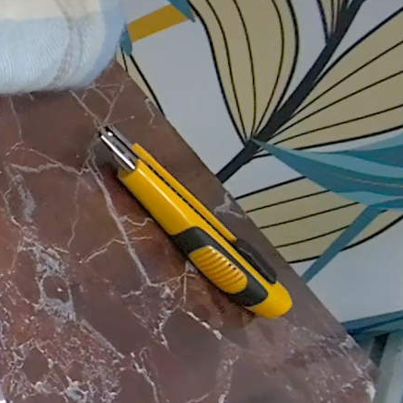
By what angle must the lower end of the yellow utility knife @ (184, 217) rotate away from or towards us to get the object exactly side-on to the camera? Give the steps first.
Ends: lower (280, 316); upper (100, 131)
Axis, upper to lower (right, down, forward): [0.59, 0.75, 0.30]
Result: Turn it 18° towards us

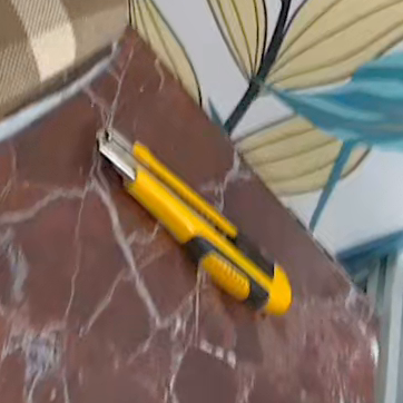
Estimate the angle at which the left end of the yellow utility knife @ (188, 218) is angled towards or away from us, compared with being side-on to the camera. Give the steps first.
Ends: left (100, 135); right (286, 310)
Axis, right to left (right, down, forward): [-0.72, -0.59, -0.37]
Result: 22° towards us

